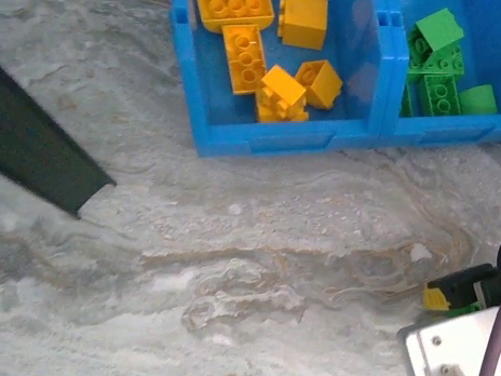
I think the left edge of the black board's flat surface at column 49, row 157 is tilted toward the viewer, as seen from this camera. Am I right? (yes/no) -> yes
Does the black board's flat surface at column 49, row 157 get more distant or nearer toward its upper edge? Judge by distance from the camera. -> nearer
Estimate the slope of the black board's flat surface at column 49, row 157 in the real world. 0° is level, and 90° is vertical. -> 89°
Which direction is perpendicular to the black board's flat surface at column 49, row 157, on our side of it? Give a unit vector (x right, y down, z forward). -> x=0.72, y=0.67, z=-0.17
